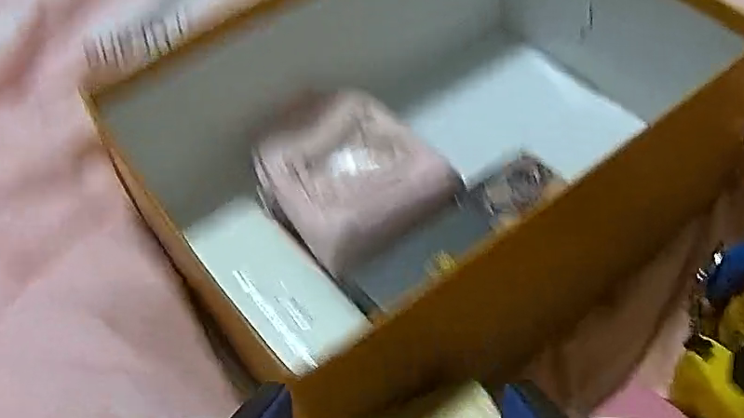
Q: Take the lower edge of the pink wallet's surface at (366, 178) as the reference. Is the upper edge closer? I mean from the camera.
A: no
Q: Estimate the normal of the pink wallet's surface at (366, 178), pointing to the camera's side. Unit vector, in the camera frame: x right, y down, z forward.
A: x=-0.15, y=-0.68, z=-0.72
